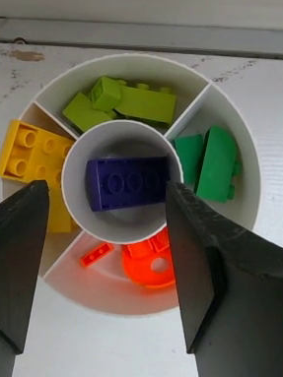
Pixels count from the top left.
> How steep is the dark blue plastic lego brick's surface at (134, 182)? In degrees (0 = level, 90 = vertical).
29°
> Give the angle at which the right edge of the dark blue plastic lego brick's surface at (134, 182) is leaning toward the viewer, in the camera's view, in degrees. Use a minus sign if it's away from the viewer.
-24
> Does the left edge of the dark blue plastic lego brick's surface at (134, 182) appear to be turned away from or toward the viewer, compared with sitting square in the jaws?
toward
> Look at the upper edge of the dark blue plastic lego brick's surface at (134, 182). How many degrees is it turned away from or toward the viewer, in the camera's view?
3° toward
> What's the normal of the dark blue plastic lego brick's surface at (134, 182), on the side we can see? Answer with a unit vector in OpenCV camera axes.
(0.42, 0.05, -0.90)
